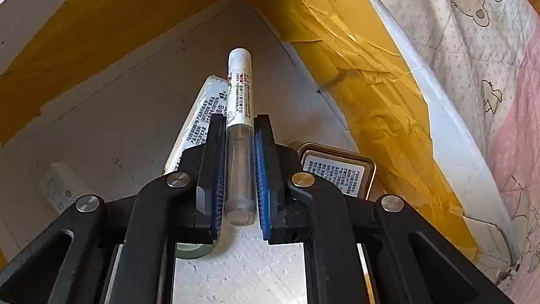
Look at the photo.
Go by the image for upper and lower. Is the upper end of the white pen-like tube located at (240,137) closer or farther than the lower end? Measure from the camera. Farther
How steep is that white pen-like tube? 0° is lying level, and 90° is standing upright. 28°
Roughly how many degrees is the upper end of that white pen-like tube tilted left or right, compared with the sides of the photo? Right by 1°
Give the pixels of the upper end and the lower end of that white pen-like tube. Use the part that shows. (241,48) and (239,225)
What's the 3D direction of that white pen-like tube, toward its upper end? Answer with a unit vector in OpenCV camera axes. x=-0.05, y=-0.91, z=0.42
